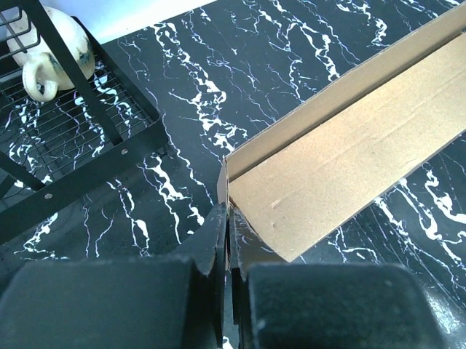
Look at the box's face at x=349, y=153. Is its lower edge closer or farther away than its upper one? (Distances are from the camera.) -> Closer
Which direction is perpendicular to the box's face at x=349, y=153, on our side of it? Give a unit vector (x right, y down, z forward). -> x=0.01, y=-0.33, z=-0.95
